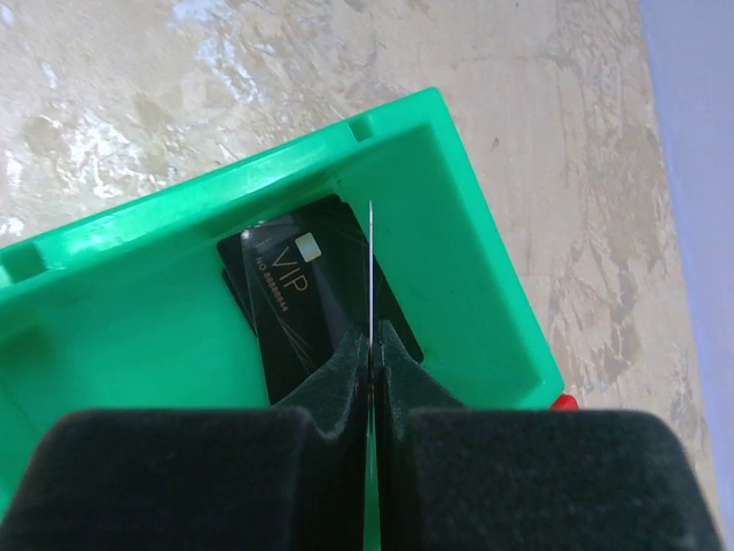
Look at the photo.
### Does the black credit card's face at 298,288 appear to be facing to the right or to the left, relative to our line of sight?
Right

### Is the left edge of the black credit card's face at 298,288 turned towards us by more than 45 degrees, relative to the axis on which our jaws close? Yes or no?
No

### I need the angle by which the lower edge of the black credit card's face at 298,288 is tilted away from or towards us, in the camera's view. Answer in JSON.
{"direction": "towards", "degrees": 3}

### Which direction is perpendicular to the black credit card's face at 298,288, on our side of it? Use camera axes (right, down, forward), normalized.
x=0.44, y=-0.08, z=-0.89

